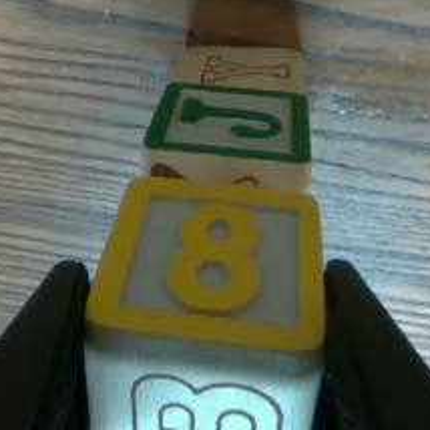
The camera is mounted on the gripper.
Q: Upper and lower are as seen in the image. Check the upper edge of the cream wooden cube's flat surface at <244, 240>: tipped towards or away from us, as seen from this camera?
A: Away.
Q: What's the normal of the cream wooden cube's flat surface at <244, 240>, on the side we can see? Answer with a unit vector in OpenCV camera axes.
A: [0.06, -0.67, -0.74]
